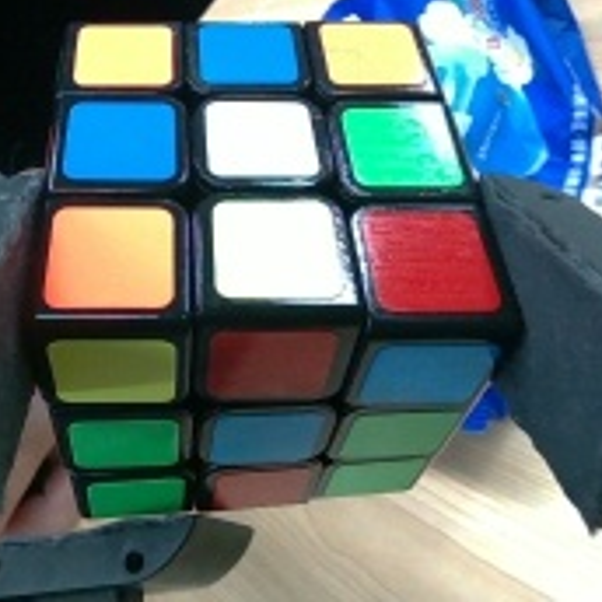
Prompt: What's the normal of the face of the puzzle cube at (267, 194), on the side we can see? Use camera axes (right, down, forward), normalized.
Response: (0.15, -0.56, -0.82)

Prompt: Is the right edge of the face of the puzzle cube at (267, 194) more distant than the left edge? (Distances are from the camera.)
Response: yes

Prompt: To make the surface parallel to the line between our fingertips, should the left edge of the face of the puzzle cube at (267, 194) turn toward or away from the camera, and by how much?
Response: turn it away from the camera by 2°

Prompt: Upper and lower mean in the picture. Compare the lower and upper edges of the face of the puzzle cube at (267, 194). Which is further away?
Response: upper

